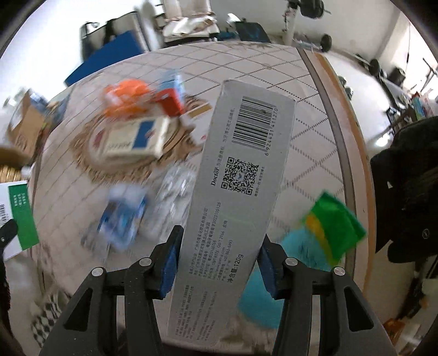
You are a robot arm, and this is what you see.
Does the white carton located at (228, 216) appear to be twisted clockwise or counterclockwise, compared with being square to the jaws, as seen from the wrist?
clockwise

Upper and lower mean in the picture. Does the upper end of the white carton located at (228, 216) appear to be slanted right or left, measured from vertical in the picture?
right

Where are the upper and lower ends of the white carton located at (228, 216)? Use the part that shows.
(259, 85) and (189, 343)

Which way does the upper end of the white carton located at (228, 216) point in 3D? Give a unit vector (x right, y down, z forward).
(0.24, -0.97, -0.03)

